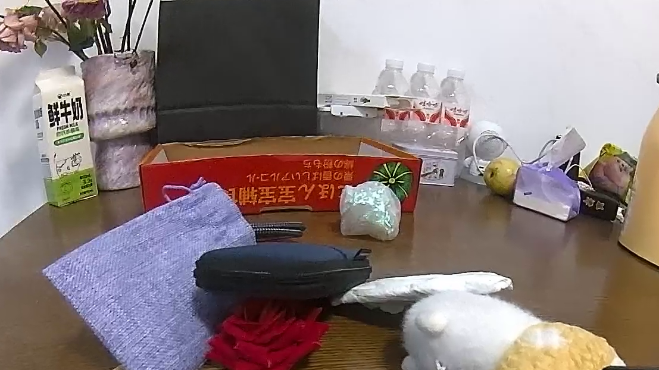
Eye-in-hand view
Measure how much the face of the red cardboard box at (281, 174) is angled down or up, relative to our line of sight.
13 deg down
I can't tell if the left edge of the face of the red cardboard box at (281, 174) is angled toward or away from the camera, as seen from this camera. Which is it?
toward
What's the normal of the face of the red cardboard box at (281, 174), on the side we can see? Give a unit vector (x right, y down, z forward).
[0.25, 0.25, -0.94]
